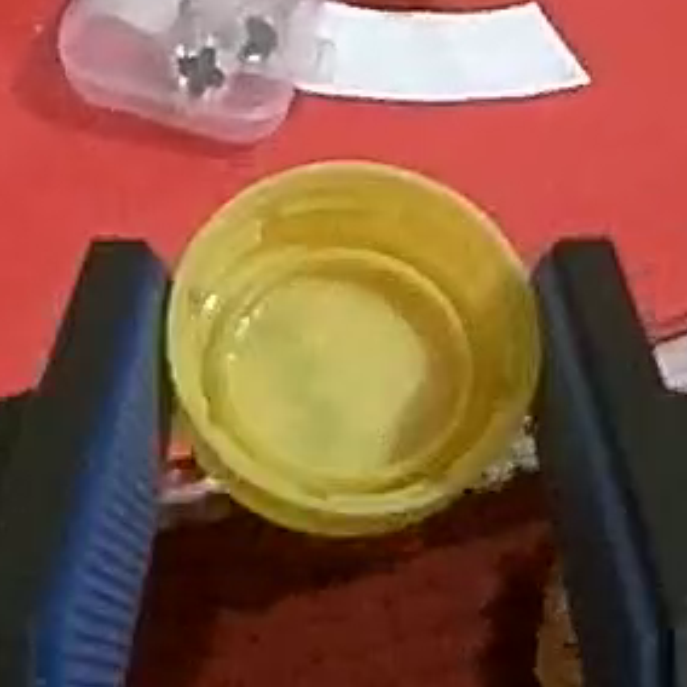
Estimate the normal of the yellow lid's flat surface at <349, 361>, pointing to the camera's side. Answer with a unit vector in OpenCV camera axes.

(0.12, -0.25, -0.96)

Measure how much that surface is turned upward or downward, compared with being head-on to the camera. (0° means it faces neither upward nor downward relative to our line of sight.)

up by 14°

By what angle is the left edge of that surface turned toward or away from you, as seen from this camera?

toward by 7°

